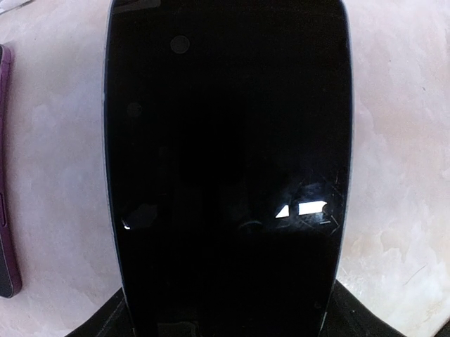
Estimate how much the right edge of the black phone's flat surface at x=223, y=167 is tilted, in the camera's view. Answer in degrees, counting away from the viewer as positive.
3
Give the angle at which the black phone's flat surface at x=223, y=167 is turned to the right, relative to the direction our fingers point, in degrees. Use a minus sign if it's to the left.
3
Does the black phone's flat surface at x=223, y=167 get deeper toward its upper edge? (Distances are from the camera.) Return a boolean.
false
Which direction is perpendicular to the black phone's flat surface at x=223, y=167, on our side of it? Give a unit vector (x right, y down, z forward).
(0.05, 0.14, -0.99)
